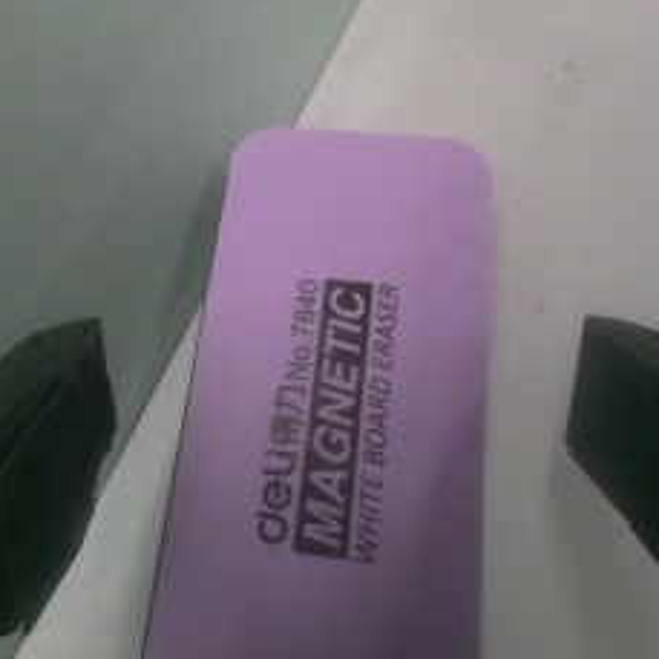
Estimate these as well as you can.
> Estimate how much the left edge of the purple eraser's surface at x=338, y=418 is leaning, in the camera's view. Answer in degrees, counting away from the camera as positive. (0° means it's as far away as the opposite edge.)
-3
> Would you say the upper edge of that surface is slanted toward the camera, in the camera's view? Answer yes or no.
No
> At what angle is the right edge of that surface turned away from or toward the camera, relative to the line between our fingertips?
2 degrees toward
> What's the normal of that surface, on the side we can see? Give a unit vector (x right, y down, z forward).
x=0.03, y=-0.29, z=-0.96
